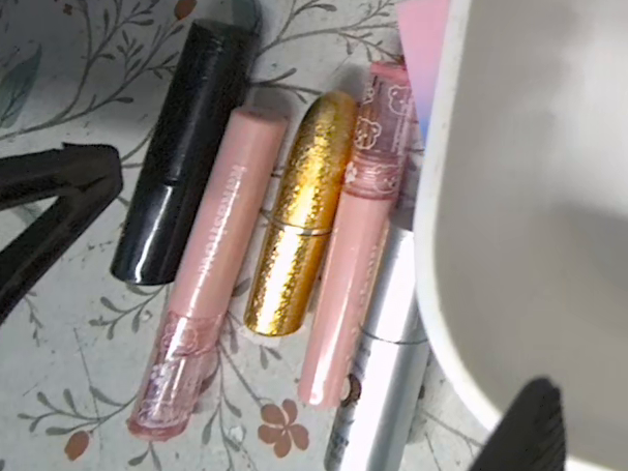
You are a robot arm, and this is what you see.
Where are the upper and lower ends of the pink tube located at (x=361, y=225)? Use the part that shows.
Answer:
(x=399, y=65) and (x=317, y=407)
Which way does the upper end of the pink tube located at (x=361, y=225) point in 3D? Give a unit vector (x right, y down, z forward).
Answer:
x=0.17, y=-0.94, z=-0.29
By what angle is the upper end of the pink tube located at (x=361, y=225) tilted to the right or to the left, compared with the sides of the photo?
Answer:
14 degrees right
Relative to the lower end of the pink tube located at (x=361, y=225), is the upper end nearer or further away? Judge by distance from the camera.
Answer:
nearer
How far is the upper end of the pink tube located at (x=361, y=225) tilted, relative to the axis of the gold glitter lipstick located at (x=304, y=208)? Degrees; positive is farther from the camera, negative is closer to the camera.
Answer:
4
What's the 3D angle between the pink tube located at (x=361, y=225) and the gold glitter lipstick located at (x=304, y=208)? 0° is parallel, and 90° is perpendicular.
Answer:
5 degrees
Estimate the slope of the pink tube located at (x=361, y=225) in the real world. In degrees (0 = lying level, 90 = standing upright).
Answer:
2 degrees
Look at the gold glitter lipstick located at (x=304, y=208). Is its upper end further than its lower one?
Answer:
no
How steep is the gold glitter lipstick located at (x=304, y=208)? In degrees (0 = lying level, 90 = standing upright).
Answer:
1 degree
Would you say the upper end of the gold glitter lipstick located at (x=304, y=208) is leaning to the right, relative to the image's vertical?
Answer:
yes
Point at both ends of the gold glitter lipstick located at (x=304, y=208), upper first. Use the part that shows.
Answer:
(x=336, y=91) and (x=269, y=336)
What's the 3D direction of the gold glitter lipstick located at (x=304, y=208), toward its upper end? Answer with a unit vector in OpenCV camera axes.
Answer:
x=0.19, y=-0.91, z=-0.36
